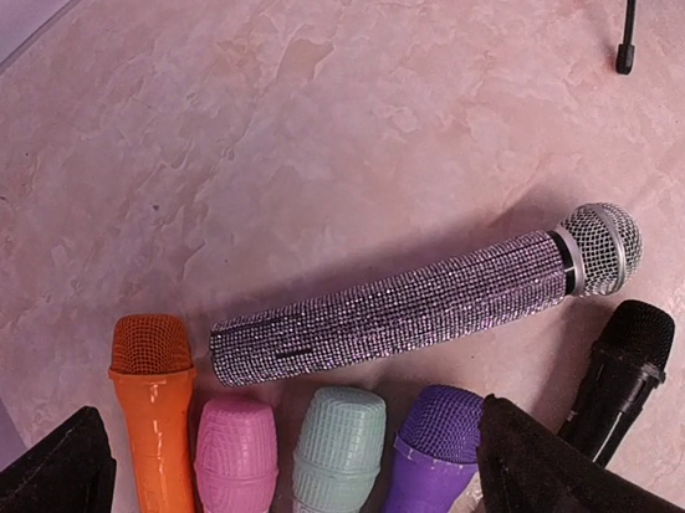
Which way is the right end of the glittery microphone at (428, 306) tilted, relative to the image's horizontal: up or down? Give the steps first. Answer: Ends: right (638, 229); left (212, 361)
Result: up
